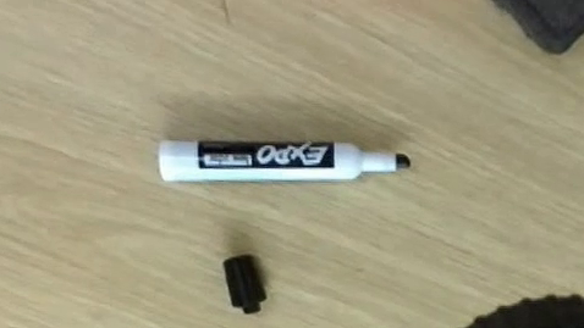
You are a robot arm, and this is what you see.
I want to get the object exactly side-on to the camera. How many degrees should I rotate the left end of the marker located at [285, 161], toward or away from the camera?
Turn it toward the camera by 2 degrees
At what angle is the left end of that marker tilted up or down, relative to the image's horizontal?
0 degrees
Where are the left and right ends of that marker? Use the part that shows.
[157, 161] and [408, 162]
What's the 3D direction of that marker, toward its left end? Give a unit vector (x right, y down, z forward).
(-1.00, 0.02, 0.03)
